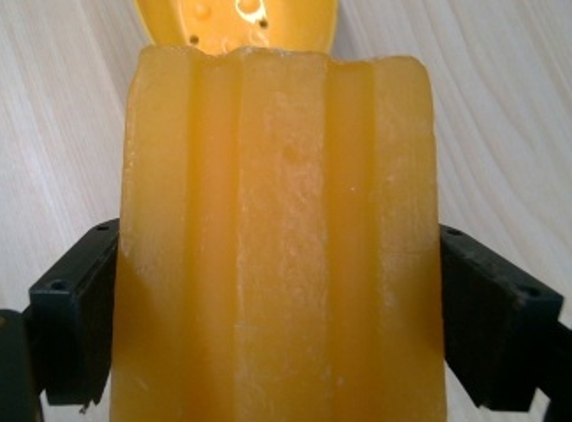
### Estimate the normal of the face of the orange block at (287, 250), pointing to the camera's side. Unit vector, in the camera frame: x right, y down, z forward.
(0.13, -0.11, -0.99)

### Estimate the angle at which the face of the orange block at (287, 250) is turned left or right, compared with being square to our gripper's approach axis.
1° left

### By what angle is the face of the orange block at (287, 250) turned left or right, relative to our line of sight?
8° right

